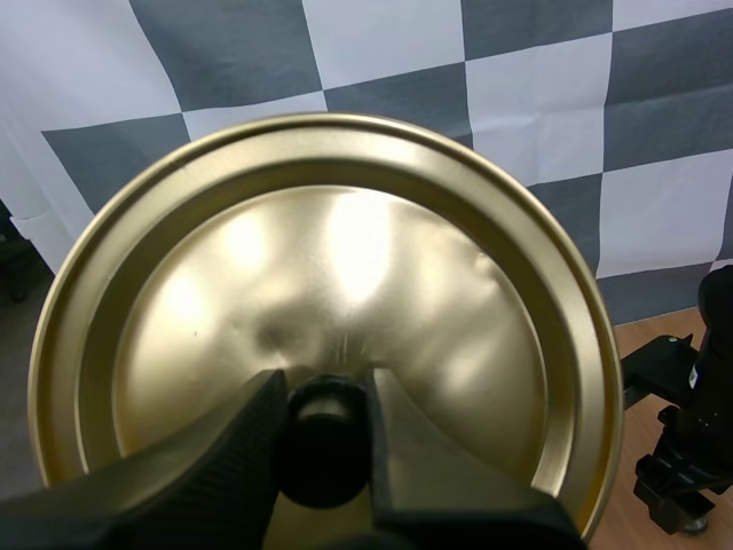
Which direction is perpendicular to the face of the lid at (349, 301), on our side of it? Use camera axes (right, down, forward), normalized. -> x=-0.03, y=0.01, z=-1.00
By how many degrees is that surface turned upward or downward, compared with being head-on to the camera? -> 4 deg downward.
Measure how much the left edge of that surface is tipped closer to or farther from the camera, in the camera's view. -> 4 deg farther from the camera.
